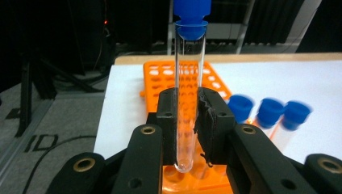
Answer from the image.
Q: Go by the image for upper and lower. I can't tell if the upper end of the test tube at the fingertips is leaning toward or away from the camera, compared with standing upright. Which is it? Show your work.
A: Ends: upper [190, 22]; lower [184, 172]
Axis, lower to upper (right, down, forward): x=0.00, y=-0.92, z=-0.40
Up: x=0.06, y=-0.80, z=-0.60
Result: Away from the camera.
